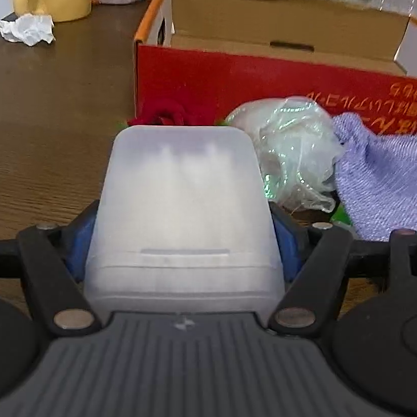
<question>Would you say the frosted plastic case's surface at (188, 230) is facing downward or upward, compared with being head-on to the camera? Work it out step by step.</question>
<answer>Normal (right, down, forward): [0.07, -0.69, -0.72]
Result: Upward.</answer>
